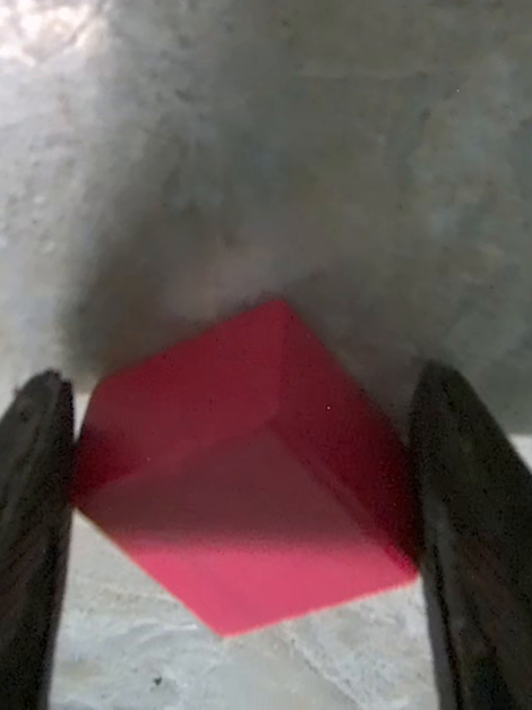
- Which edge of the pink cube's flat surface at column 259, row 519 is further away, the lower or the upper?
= Lower
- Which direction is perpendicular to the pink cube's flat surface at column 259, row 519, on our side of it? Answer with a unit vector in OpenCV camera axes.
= [-0.06, 0.77, -0.64]
